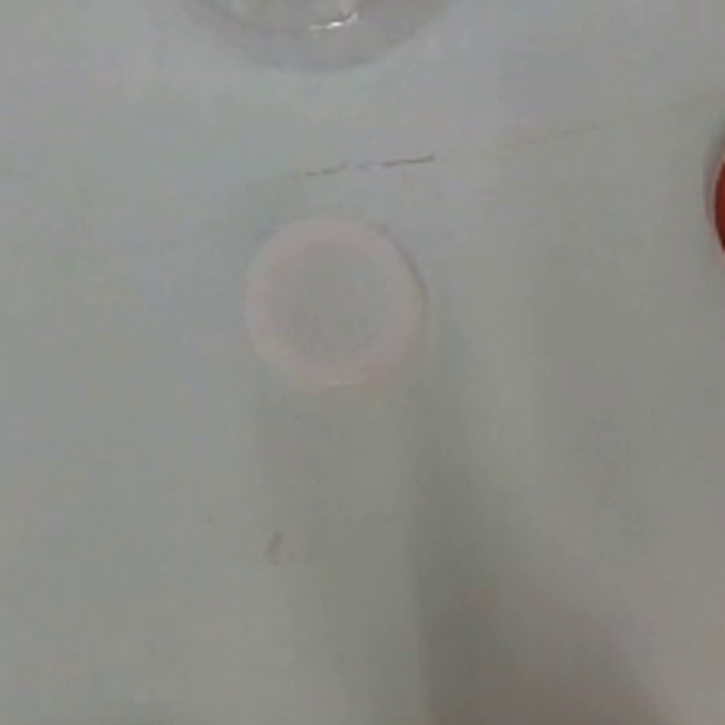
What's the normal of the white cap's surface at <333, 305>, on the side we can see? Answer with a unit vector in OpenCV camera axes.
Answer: x=-0.15, y=-0.25, z=-0.96
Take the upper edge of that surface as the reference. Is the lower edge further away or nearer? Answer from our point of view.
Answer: Nearer
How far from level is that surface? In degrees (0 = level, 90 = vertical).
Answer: 1°
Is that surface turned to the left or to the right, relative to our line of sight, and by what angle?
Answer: 10° left
